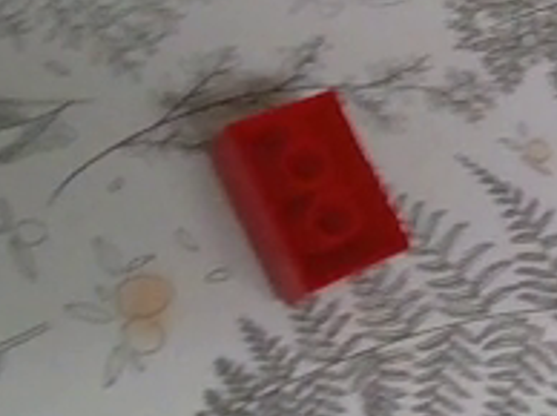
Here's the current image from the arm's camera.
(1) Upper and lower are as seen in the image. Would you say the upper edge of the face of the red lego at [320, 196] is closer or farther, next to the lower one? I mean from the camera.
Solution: Farther
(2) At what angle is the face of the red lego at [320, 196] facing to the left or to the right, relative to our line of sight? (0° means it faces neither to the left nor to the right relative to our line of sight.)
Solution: 13° right
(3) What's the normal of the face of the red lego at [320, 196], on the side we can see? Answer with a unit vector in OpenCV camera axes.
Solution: (0.19, -0.21, -0.96)
